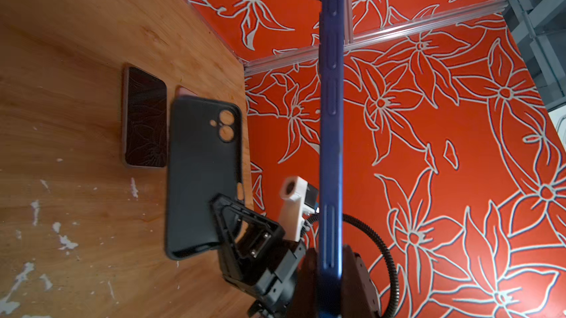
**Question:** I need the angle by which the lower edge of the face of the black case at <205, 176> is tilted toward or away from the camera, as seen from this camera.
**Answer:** 1 degree toward.

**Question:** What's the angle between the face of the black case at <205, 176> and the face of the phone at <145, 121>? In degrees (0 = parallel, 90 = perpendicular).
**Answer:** 25 degrees.

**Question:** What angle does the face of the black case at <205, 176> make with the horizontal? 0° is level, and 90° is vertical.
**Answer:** 26 degrees.

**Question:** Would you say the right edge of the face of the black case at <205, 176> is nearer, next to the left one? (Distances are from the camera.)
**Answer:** No.

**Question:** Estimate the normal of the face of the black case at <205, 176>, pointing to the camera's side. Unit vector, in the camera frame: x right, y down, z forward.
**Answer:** x=0.74, y=-0.06, z=-0.67

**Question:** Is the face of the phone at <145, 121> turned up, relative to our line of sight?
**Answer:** Yes.

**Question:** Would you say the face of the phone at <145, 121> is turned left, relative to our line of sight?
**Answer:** No.

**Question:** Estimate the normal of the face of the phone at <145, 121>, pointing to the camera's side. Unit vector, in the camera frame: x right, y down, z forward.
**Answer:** x=0.93, y=-0.17, z=-0.31

